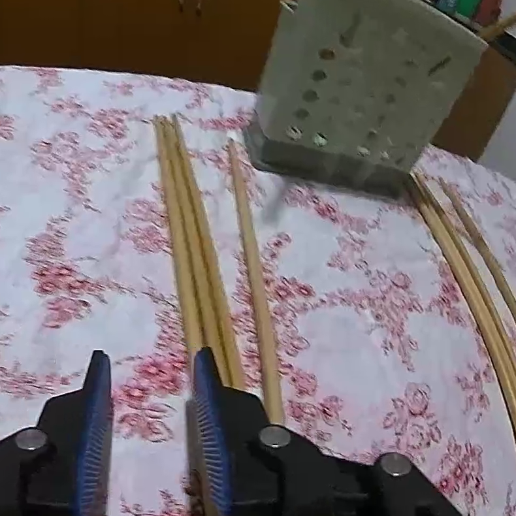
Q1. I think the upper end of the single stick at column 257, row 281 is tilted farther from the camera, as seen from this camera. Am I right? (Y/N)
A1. Y

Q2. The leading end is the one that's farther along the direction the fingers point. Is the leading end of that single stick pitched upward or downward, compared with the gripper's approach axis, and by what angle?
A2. 33° up

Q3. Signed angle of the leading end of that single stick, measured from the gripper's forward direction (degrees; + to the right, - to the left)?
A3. 2

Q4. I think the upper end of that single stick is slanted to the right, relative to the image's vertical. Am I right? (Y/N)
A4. N

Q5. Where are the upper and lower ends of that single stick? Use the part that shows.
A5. column 229, row 139 and column 276, row 424

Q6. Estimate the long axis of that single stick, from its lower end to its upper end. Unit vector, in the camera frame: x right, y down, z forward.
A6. (-0.14, -0.74, 0.65)

